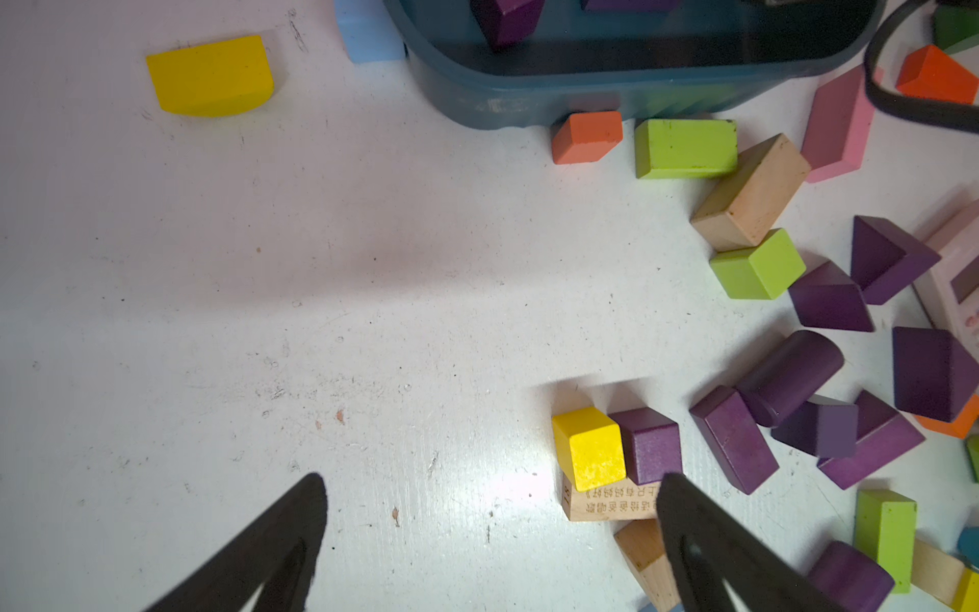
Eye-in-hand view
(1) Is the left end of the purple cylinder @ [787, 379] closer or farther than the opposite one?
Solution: closer
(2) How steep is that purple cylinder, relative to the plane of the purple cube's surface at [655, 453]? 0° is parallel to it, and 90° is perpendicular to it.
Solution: 2 degrees
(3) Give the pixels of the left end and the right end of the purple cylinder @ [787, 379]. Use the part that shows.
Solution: [748, 415] and [828, 339]
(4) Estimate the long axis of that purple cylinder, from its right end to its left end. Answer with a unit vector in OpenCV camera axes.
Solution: x=-0.79, y=0.61, z=-0.07
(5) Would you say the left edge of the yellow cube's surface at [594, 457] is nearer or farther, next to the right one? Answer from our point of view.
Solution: nearer
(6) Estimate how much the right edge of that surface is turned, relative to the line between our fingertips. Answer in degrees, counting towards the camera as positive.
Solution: -8
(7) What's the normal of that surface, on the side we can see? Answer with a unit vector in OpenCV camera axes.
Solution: x=0.14, y=0.03, z=-0.99
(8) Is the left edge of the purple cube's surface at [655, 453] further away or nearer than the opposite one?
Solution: nearer
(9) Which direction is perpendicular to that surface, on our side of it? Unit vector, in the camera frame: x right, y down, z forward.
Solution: x=0.15, y=0.03, z=-0.99
